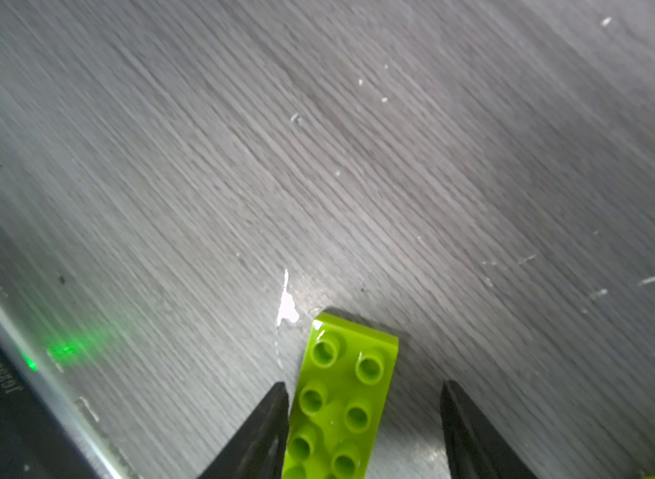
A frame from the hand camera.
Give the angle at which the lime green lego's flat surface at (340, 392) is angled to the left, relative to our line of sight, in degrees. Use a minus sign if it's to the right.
13

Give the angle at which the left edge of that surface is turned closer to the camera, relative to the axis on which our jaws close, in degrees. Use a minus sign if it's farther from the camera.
-5

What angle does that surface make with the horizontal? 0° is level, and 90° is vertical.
2°

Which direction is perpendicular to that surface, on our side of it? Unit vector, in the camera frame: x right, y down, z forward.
(-0.26, -0.01, -0.97)

